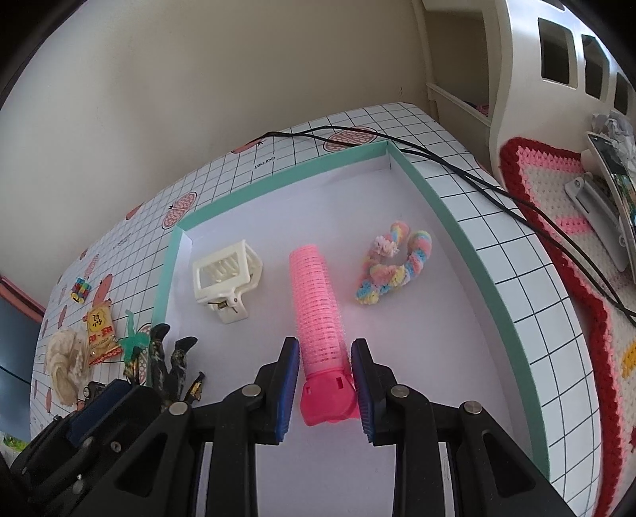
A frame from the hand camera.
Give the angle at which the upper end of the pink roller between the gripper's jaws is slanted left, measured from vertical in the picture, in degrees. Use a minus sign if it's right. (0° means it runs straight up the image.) 10
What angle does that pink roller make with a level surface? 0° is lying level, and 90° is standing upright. 1°
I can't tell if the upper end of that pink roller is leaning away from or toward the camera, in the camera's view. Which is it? Away from the camera
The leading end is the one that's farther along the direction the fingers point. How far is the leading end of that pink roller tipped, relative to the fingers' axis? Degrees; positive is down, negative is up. -40
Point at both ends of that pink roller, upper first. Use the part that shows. (304, 245) and (335, 422)
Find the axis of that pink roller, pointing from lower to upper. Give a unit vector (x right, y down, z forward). (-0.15, -0.75, 0.64)
